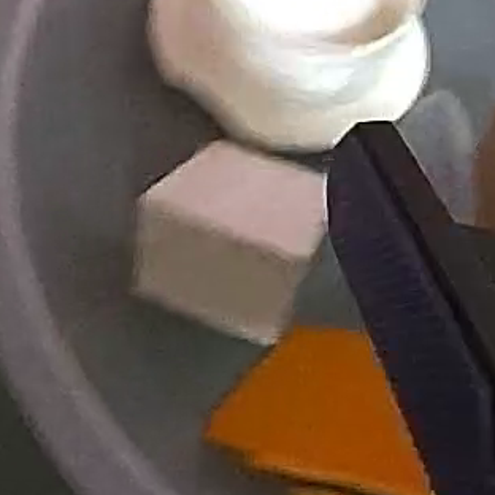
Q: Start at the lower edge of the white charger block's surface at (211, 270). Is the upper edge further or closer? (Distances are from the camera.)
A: closer
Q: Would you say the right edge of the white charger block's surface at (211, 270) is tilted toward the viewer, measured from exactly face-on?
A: yes
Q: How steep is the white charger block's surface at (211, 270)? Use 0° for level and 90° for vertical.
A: 82°
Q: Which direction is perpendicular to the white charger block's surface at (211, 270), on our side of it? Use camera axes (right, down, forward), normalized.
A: x=-0.34, y=0.74, z=-0.58
